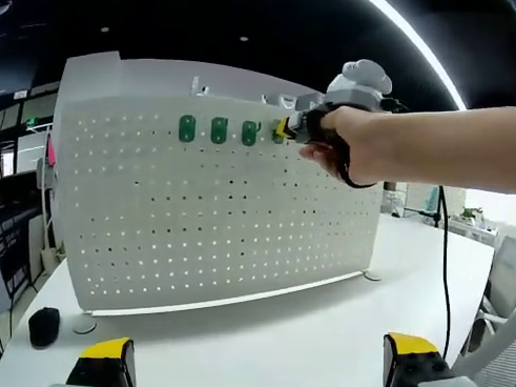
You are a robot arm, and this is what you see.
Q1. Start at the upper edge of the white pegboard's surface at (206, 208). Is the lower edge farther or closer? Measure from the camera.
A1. Farther

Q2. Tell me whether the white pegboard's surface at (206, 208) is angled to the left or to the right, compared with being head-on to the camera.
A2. Right

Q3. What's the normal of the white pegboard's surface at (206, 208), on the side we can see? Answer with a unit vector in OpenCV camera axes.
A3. x=0.41, y=0.11, z=-0.90

